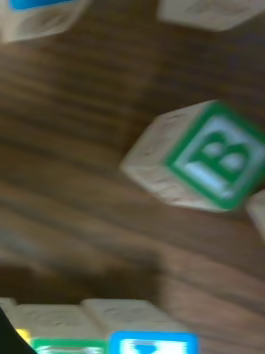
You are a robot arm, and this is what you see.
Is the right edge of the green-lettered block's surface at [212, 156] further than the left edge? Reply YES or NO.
YES
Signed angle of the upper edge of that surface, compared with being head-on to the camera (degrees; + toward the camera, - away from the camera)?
-3
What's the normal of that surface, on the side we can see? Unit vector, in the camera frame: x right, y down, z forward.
[0.46, 0.01, -0.89]
